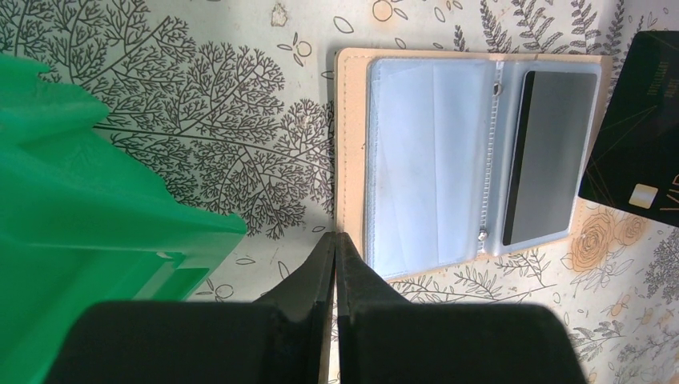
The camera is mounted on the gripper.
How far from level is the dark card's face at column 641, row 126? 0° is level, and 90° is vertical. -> 78°
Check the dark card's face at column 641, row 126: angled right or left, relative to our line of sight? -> Left
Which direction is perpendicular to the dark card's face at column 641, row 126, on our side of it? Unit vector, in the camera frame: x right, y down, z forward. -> (-0.84, 0.02, -0.55)
